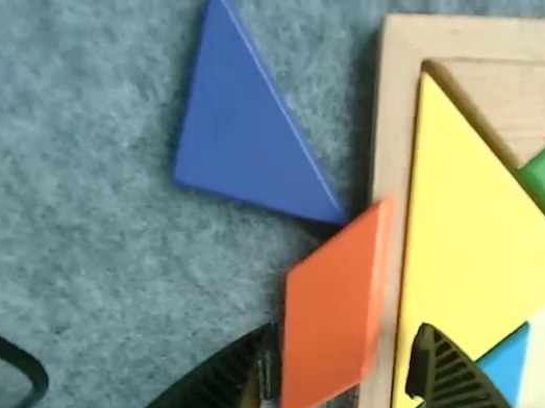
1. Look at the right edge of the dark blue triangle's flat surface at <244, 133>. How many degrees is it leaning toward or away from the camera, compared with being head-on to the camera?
7 degrees toward
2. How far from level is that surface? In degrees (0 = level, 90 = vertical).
0 degrees
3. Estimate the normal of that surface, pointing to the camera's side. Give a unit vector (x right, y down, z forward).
[-0.06, 0.19, -0.98]
